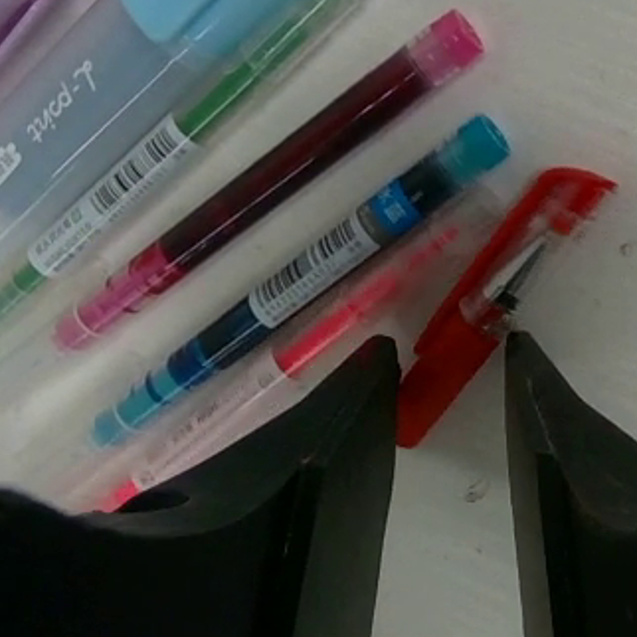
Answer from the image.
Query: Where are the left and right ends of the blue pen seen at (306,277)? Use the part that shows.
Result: (91,443) and (499,130)
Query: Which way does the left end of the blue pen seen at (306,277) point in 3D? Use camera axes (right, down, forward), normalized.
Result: [-0.69, 0.52, 0.50]
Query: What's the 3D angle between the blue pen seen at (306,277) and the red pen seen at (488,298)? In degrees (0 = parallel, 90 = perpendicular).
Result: 19 deg
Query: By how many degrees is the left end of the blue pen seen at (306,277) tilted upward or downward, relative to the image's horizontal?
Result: Down by 37 deg
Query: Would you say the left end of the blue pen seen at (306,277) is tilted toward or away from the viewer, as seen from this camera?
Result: Away
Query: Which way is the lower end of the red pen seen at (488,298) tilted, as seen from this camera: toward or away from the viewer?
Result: Away
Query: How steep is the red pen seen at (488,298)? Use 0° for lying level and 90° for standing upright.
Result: 3 deg
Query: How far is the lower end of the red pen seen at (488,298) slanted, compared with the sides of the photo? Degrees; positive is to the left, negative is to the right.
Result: 35
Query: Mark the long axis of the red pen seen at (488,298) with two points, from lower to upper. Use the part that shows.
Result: (389,437) and (584,161)
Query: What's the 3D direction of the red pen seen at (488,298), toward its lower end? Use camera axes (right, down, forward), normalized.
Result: [-0.47, 0.76, 0.45]
